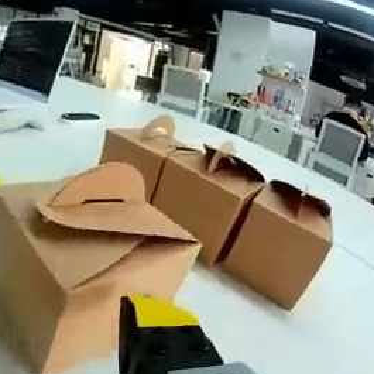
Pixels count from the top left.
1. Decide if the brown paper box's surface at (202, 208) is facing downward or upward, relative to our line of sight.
down
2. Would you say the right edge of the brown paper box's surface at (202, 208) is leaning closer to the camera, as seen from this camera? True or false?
true
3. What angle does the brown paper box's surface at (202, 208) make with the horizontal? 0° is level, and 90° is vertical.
88 deg
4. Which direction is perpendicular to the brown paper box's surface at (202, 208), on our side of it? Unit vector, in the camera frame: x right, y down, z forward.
(-0.48, 0.14, -0.86)
